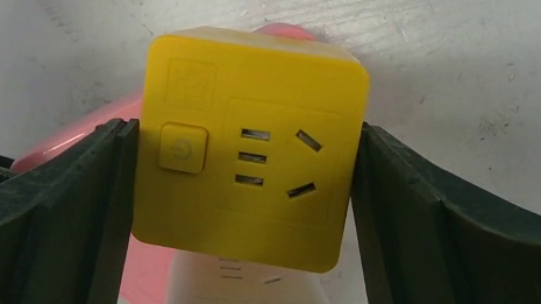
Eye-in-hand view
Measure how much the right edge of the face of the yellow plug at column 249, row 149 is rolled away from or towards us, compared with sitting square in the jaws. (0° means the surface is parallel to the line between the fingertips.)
Towards us by 5 degrees
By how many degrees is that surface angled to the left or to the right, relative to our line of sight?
To the left by 5 degrees
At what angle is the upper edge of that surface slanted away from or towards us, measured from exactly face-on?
Towards us by 17 degrees
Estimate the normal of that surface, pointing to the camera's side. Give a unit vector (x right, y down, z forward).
[-0.05, 0.29, -0.96]
